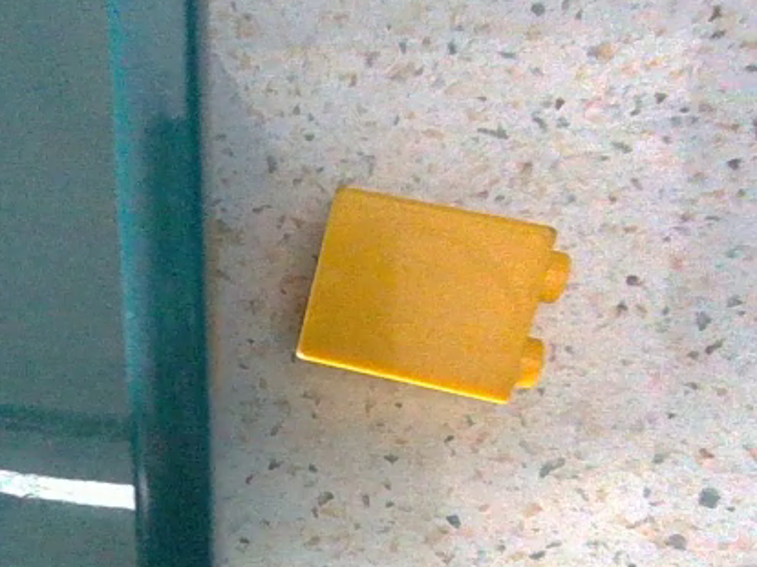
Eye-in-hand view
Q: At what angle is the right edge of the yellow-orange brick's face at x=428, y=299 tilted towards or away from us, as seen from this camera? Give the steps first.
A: Normal (right, down, forward): (0.09, -0.02, -1.00)
Result: 9 deg away
